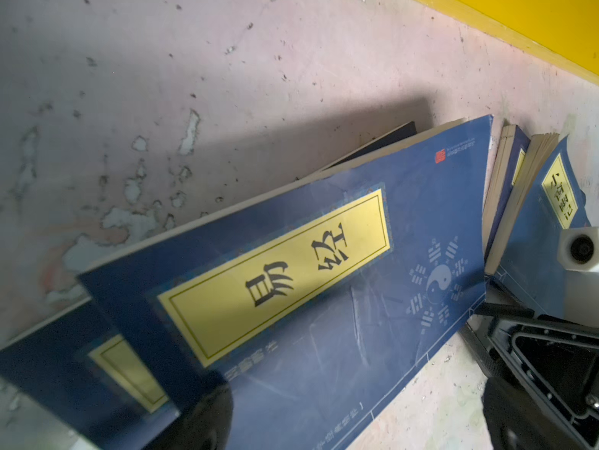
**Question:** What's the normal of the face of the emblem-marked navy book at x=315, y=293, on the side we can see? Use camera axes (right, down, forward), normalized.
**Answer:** [0.40, 0.18, -0.90]

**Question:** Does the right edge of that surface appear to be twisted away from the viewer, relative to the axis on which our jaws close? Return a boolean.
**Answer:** true

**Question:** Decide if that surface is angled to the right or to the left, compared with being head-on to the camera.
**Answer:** to the right

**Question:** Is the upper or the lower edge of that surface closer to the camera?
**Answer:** the upper edge

